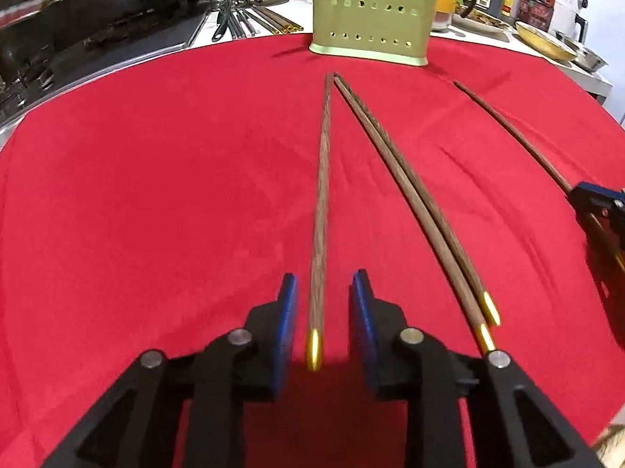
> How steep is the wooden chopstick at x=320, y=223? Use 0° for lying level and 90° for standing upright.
0°.
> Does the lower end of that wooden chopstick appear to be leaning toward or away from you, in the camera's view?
Toward me.
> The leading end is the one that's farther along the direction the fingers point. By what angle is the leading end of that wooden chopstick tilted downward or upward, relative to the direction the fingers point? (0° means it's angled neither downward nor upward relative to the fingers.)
Upward by 38°.
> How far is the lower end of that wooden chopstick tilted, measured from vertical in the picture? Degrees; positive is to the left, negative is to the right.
3
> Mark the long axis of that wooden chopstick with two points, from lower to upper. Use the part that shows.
x=313, y=370 and x=328, y=74
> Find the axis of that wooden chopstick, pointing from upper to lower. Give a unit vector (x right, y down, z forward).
x=-0.06, y=0.84, z=-0.54
